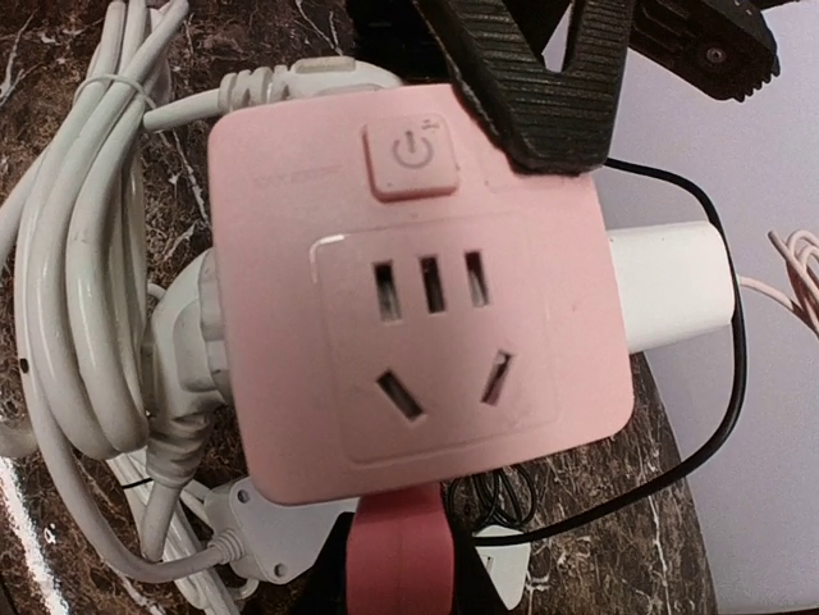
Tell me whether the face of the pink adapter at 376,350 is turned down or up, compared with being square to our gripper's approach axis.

up

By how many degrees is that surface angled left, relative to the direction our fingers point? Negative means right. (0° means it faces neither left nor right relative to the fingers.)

-6

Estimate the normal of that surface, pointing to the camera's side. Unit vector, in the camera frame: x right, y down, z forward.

[0.11, -0.03, -0.99]

